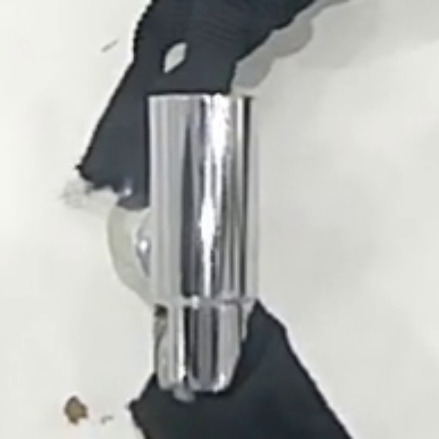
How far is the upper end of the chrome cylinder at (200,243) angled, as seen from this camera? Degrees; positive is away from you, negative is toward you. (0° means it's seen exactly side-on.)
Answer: -3
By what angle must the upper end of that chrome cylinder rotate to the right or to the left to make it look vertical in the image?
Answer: Turn it to the left by 2°
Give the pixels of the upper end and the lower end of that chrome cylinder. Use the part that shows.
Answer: (205,93) and (196,397)
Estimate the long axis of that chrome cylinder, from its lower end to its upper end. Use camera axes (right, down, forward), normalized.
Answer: [0.03, -1.00, -0.02]
